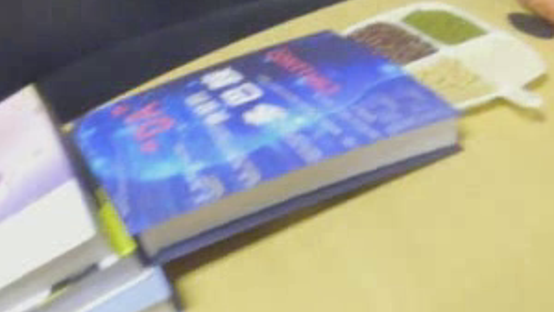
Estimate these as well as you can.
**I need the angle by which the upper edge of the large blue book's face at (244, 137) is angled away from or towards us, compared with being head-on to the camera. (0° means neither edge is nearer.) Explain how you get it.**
Normal (right, down, forward): [-0.18, -0.77, -0.61]
Result: away by 54°

